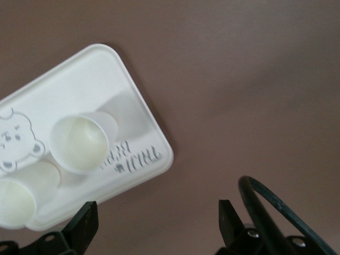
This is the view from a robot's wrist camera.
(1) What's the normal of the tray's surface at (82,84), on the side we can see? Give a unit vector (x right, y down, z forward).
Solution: (-0.04, 0.24, -0.97)
